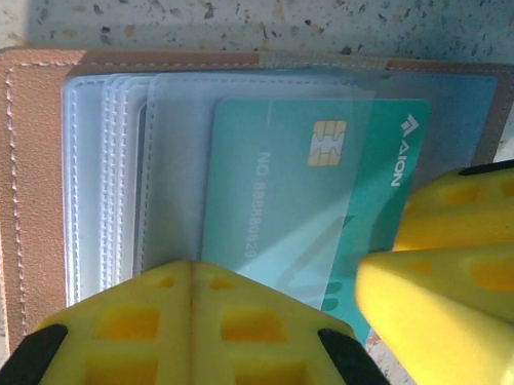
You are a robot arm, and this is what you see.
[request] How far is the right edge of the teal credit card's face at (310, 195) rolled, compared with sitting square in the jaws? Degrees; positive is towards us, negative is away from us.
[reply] -14
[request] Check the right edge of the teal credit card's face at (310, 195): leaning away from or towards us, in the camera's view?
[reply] Away
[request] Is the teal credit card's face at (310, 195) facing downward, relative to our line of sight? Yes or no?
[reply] Yes
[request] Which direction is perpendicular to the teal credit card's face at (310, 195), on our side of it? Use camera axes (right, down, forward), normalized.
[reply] (0.37, 0.45, -0.81)
